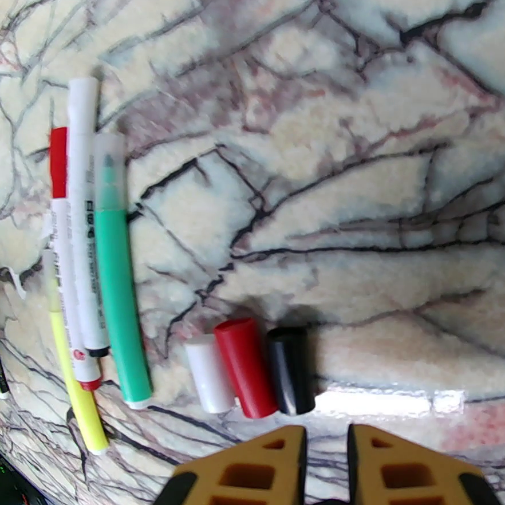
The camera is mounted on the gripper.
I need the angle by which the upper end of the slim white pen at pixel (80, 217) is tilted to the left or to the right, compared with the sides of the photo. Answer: 3° to the left
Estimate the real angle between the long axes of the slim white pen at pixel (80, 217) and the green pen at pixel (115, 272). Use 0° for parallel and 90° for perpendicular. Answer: 0°
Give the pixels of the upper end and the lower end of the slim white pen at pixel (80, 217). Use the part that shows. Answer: (85, 77) and (99, 357)
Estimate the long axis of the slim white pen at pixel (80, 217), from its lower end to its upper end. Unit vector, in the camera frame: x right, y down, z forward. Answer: x=-0.07, y=-0.99, z=-0.09
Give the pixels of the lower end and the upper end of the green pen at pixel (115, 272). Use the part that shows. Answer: (140, 409) and (111, 133)
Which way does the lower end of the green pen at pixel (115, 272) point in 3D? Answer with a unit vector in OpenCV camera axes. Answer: x=0.07, y=0.99, z=0.08
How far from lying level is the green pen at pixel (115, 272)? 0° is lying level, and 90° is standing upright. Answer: 1°
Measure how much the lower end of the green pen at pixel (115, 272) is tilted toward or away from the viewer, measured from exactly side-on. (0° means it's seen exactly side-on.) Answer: 7° away from the viewer
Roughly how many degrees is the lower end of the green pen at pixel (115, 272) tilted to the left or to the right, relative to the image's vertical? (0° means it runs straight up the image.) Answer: 6° to the right
